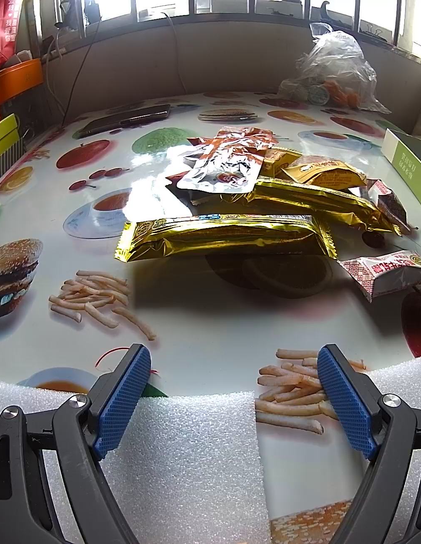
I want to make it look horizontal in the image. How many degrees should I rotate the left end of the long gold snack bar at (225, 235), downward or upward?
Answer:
turn it up by 1 degree
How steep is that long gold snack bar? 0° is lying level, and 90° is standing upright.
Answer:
1 degree
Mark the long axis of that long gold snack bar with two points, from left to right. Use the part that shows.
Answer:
(114, 241) and (336, 235)
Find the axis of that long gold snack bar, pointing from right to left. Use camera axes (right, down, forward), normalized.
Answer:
x=-1.00, y=0.03, z=0.03
